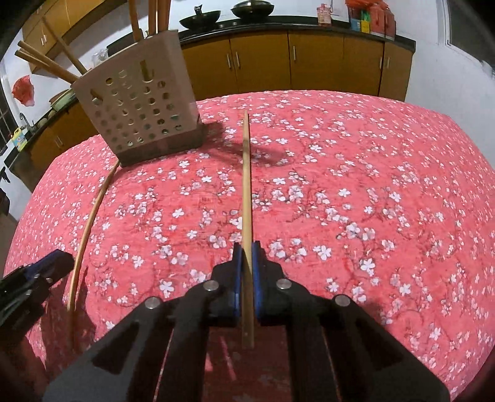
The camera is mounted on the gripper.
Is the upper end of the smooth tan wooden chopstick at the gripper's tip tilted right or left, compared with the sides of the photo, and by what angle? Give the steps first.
Ends: upper x=246, y=110; lower x=248, y=348
Result: left by 1 degree
